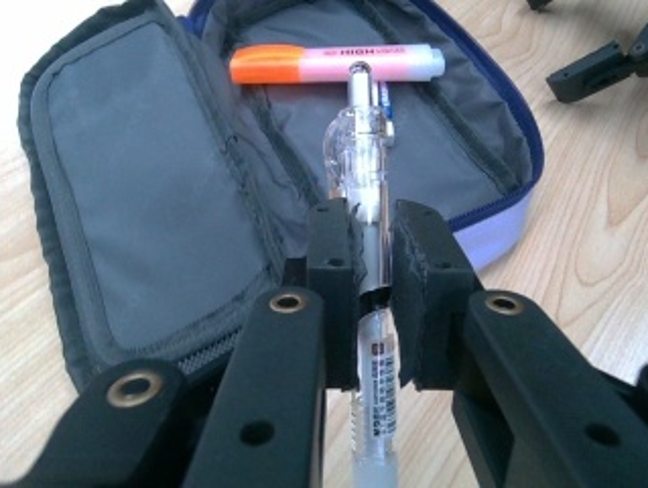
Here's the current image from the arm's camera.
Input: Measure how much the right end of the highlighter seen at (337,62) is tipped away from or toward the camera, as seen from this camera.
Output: 0°.
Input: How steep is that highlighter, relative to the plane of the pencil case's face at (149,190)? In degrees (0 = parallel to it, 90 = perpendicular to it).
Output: 10°.
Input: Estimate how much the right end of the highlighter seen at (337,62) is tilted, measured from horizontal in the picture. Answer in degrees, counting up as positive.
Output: 1
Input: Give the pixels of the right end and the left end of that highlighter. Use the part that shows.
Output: (444,60) and (229,65)
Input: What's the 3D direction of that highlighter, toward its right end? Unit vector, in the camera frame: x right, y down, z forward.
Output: x=1.00, y=-0.03, z=-0.03
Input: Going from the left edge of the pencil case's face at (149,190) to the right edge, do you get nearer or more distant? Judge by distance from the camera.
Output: Nearer.
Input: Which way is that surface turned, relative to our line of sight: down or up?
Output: Up.
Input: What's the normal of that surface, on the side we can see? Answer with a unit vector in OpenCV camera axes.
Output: x=-0.21, y=-0.32, z=-0.93
